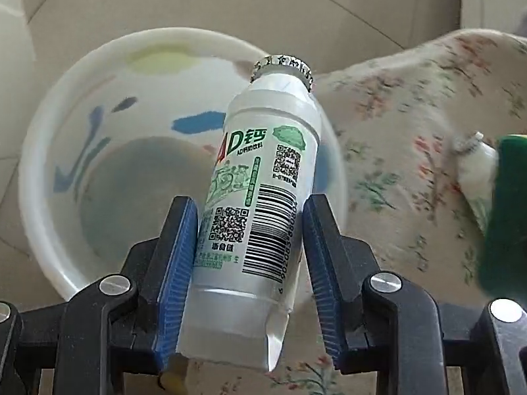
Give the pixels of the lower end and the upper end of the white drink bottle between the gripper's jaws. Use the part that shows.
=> (x=222, y=367) and (x=289, y=55)
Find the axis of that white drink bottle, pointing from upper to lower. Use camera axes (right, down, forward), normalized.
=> (-0.19, 0.92, -0.36)
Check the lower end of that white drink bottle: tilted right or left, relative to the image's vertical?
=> Left.
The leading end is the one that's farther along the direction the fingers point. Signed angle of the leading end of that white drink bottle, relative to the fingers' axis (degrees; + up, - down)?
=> 41
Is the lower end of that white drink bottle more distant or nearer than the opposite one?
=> Nearer.
